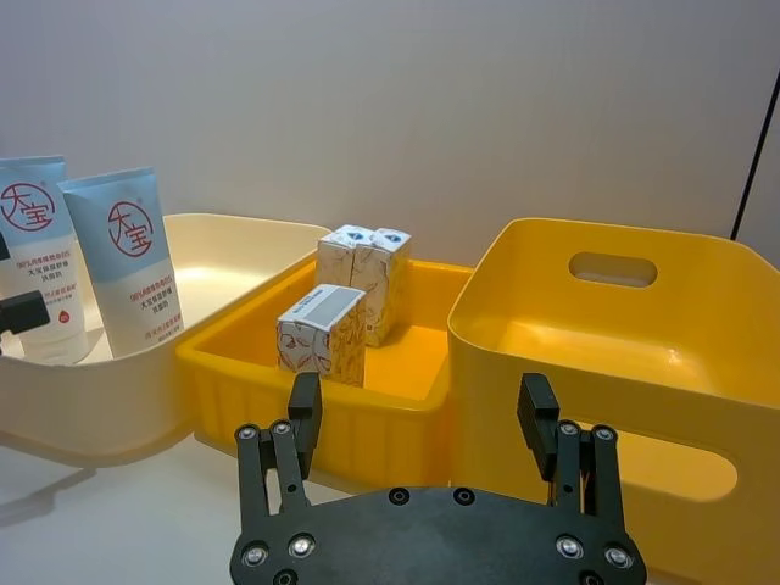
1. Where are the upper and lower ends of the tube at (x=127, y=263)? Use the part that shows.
(x=100, y=172) and (x=152, y=348)
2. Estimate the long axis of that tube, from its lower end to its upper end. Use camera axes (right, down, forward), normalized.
(-0.14, -0.95, -0.28)
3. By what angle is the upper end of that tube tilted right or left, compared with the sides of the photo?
17 deg left
